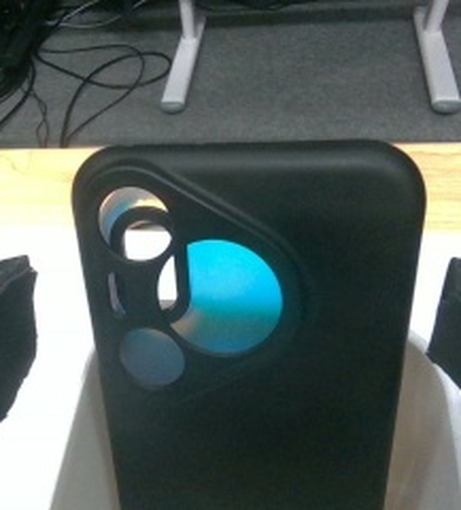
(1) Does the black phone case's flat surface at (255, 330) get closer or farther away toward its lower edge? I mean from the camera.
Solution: Farther away
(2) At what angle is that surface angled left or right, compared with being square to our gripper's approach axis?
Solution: Left by 7 degrees
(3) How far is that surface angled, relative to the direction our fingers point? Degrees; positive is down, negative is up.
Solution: 2
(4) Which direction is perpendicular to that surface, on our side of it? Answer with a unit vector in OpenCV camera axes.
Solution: (-0.03, 0.32, -0.95)
